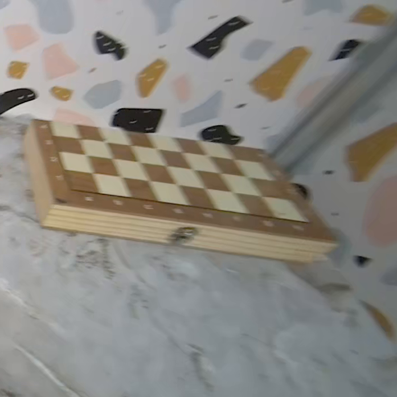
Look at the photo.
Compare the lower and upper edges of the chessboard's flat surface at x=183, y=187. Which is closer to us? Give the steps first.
Normal (right, down, forward): x=0.53, y=-0.70, z=-0.48
Result: the lower edge

